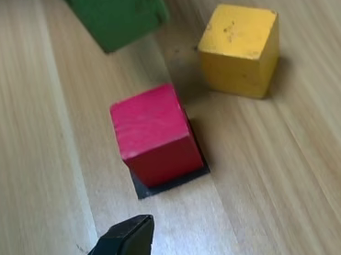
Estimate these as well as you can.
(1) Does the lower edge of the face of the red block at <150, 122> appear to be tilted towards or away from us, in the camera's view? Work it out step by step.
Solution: Normal (right, down, forward): [-0.25, -0.52, -0.81]
Result: towards
